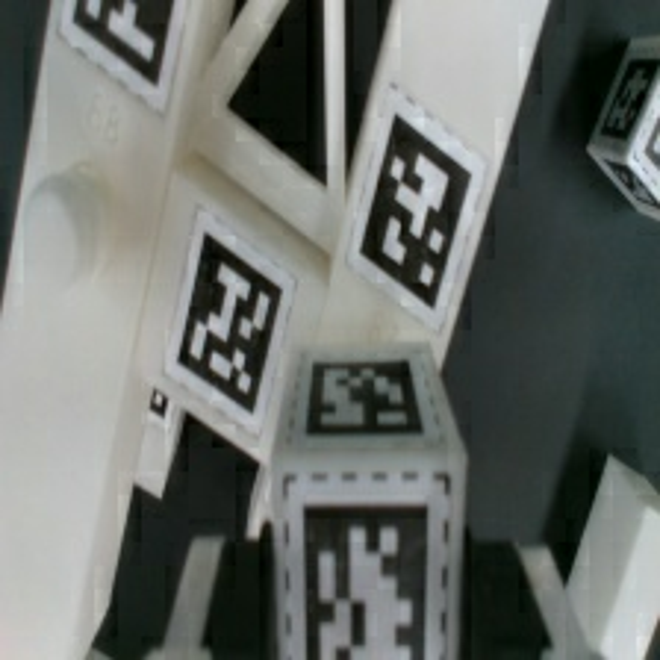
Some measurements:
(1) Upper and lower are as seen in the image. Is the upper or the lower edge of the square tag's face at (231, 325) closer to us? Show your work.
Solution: Normal (right, down, forward): [-0.02, 0.24, -0.97]
Result: upper
